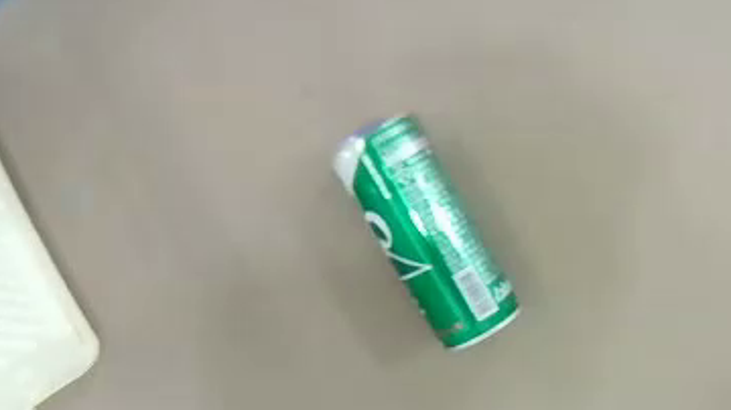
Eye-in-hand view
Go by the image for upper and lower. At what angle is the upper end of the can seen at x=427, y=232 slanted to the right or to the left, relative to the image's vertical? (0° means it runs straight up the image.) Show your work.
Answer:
Ends: upper x=367, y=127; lower x=484, y=338
Result: 29 degrees to the left
